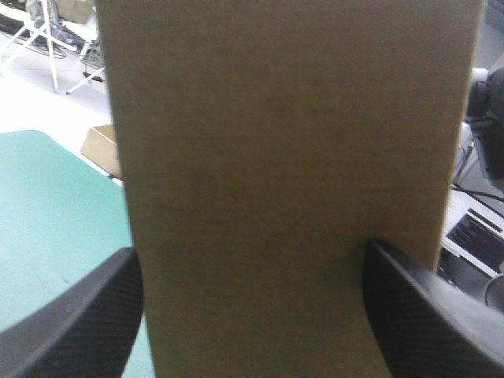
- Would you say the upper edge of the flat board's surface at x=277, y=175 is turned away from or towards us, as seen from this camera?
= Towards us.
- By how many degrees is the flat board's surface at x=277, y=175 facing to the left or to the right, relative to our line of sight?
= To the right by 6°.
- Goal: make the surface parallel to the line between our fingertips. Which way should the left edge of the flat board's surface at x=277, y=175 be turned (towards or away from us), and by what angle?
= Turn it away from us by 1°.
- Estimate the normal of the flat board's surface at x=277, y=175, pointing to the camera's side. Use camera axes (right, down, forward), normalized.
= (0.03, 0.35, -0.94)
